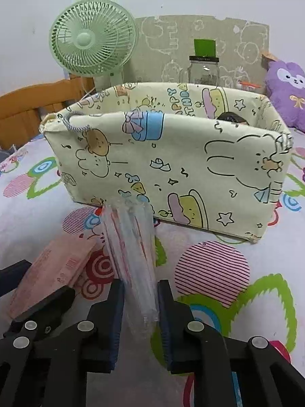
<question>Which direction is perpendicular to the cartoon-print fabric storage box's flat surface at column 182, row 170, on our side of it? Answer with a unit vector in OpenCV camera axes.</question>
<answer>[-0.32, 0.65, -0.69]</answer>
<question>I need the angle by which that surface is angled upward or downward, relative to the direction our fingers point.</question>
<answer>Downward by 37 deg</answer>
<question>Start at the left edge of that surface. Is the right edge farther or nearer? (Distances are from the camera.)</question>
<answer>Nearer</answer>
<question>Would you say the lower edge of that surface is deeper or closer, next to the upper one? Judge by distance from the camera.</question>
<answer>Deeper</answer>
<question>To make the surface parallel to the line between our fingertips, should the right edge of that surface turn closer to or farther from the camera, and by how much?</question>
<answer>Turn it farther from the camera by 21 deg</answer>
